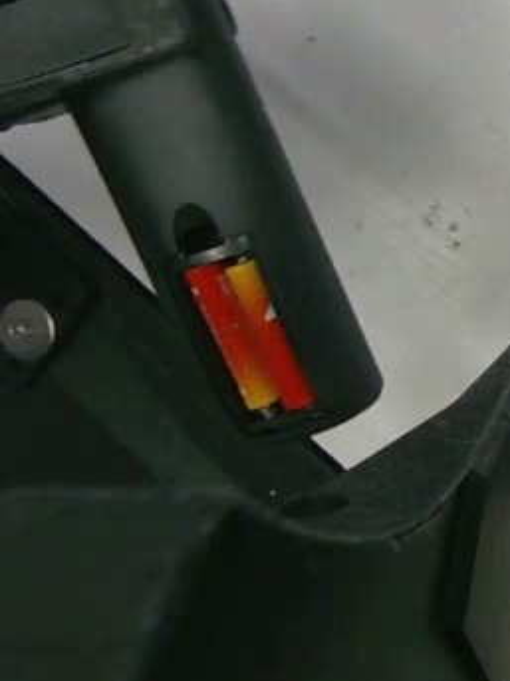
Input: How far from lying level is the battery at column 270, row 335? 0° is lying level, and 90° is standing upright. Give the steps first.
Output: Ends: upper column 238, row 260; lower column 301, row 410
Axis, lower to upper (right, down, forward): x=-0.37, y=-0.91, z=-0.18
Up: x=-0.56, y=0.14, z=-0.82
Result: 13 deg
